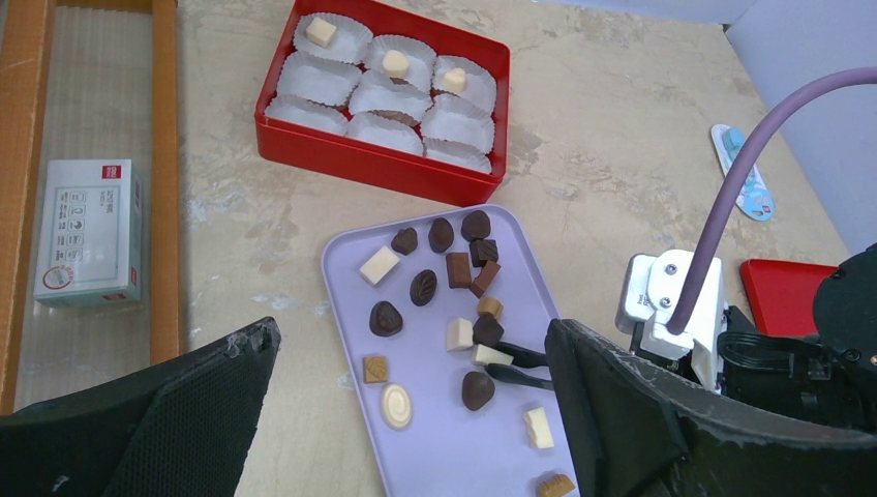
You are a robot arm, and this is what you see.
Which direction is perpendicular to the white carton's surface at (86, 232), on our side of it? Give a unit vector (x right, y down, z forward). (0.28, -0.39, -0.88)
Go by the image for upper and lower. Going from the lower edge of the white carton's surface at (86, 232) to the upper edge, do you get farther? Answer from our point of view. yes
